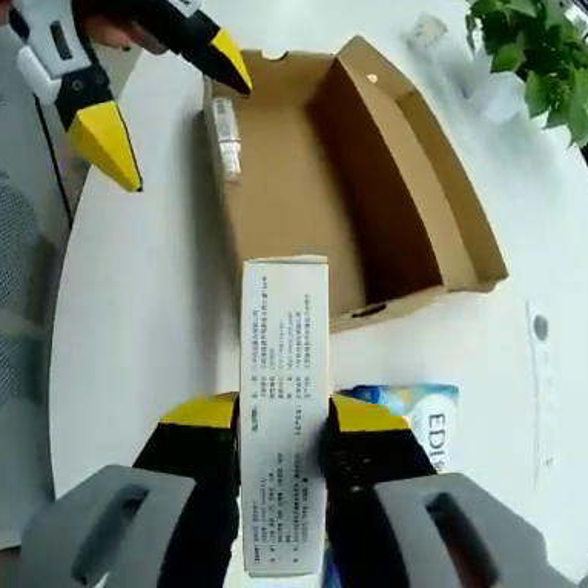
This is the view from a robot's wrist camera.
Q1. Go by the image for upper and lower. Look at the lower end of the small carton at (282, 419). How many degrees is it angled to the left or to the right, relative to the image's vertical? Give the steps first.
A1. Ends: lower (277, 577); upper (287, 256)
Result: 2° left

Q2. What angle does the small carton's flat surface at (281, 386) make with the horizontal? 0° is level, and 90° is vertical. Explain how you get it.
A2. Normal (right, down, forward): [0.06, -0.19, -0.98]
Up: [0.25, -0.26, -0.93]
Result: 12°

